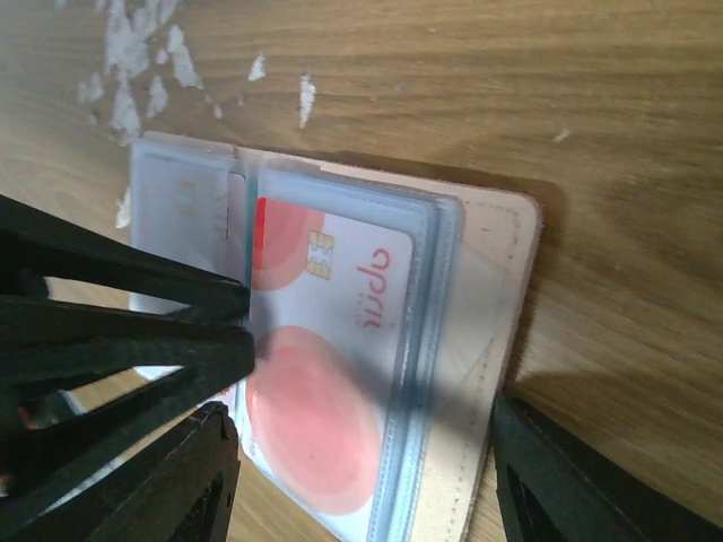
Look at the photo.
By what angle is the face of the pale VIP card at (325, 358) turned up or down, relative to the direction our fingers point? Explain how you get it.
Normal (right, down, forward): [-0.64, 0.13, -0.76]
Fingers: [0.00, -0.44, 0.90]
Result: up by 17°

